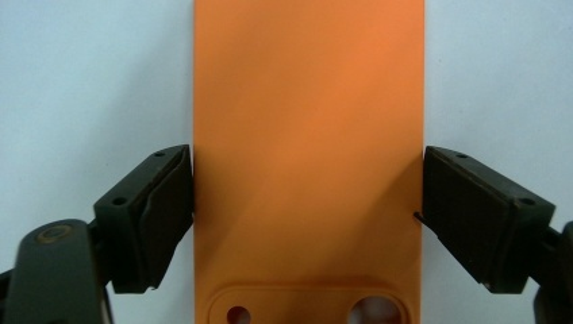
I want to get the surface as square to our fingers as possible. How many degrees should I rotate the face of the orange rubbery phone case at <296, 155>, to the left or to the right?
turn it right by 1°
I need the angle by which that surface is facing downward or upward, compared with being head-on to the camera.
0°
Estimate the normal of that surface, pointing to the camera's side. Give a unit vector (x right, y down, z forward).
(-0.02, 0.02, -1.00)
